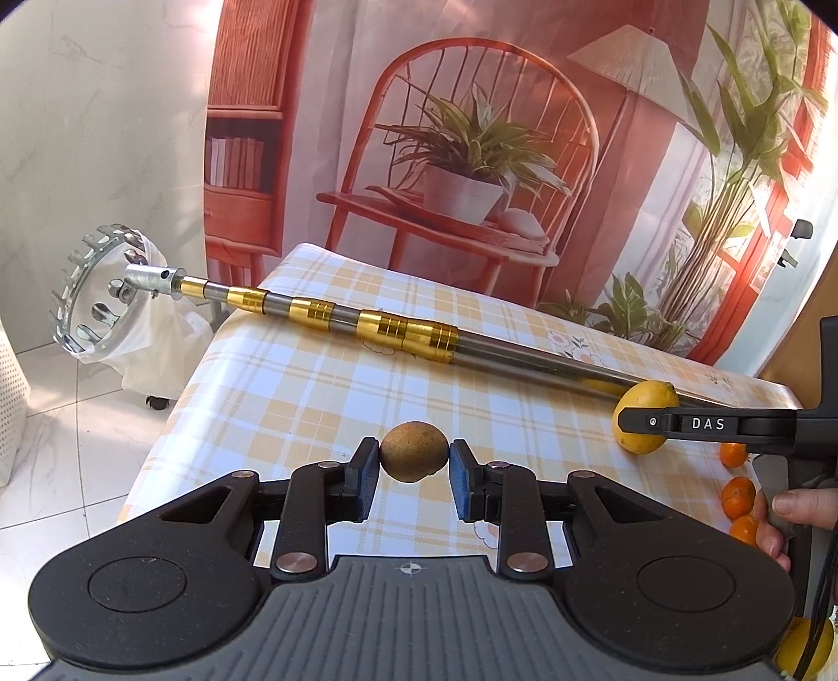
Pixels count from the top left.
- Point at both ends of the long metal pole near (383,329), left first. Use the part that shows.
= (125,272) and (641,392)
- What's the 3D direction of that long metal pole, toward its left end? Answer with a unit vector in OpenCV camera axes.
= x=-0.97, y=-0.23, z=-0.06
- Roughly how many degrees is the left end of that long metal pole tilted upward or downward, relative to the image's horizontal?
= 13 degrees up.
